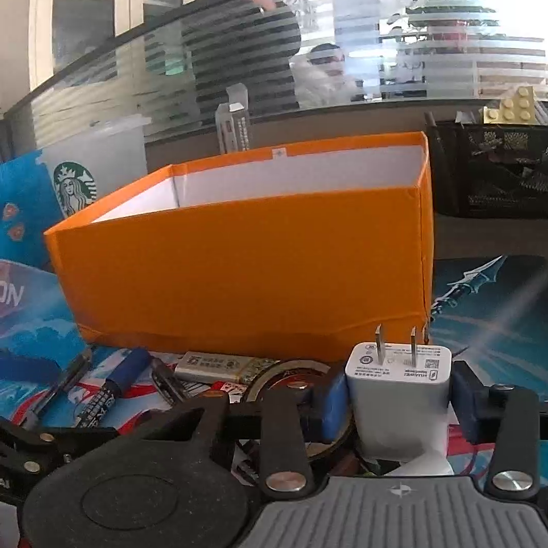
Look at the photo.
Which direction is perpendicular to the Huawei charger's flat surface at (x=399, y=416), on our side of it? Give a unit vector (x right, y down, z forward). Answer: x=-0.42, y=0.37, z=-0.83
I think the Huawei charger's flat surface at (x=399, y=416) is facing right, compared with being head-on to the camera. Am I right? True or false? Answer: false
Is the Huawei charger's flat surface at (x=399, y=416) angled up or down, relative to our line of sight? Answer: down
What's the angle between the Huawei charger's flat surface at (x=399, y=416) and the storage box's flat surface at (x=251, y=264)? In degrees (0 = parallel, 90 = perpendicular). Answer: 6 degrees
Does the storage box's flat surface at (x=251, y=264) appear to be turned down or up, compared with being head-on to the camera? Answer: down
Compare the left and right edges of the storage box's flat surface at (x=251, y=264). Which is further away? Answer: the left edge
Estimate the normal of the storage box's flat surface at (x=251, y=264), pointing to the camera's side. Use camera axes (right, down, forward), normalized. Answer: x=-0.34, y=0.45, z=-0.82
